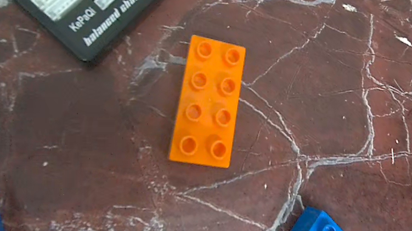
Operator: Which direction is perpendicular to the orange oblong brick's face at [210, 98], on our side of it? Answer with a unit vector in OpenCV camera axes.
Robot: [0.22, -0.08, -0.97]
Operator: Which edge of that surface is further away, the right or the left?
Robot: right
